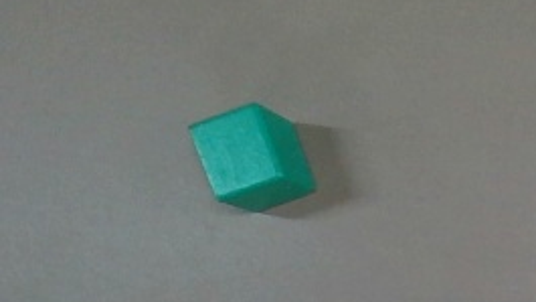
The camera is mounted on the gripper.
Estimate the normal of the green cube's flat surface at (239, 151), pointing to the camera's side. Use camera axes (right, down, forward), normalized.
[-0.46, -0.16, -0.87]
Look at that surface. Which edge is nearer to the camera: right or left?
The right edge
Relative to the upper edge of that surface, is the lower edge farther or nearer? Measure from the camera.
Nearer
